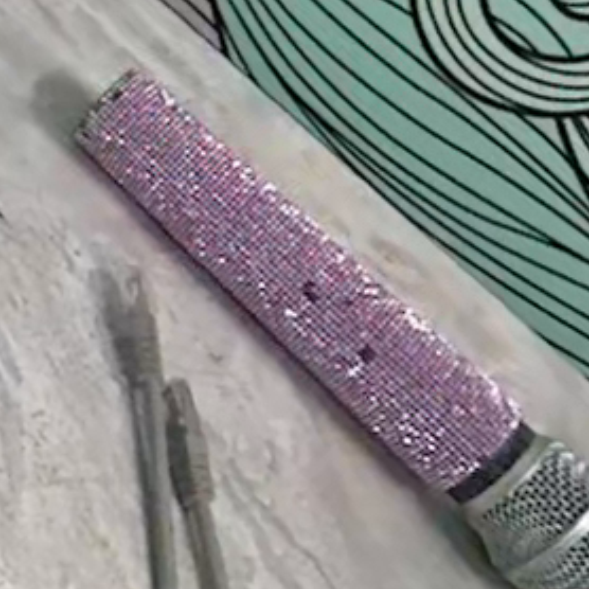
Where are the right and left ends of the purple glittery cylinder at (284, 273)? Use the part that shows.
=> (490, 466) and (100, 99)
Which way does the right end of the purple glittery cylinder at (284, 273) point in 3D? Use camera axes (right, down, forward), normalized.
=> [0.72, 0.69, 0.04]
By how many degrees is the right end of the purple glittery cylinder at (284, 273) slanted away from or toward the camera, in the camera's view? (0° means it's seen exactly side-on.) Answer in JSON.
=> {"direction": "away", "degrees": 2}
